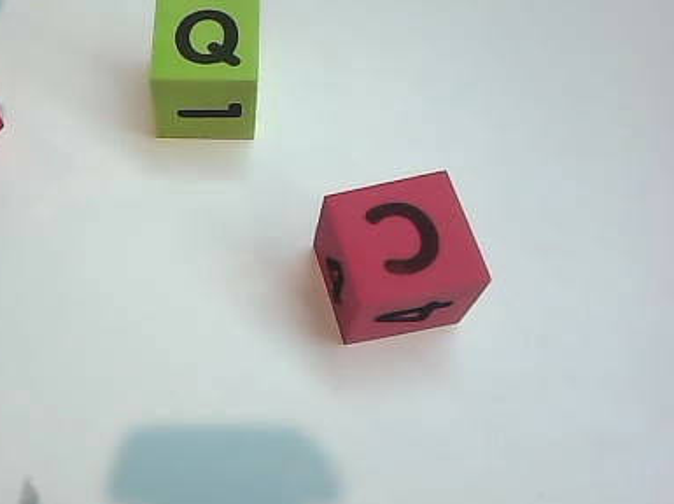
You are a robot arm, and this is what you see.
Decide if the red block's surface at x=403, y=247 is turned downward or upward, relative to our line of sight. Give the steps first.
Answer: Normal (right, down, forward): x=0.11, y=-0.40, z=-0.91
Result: Up
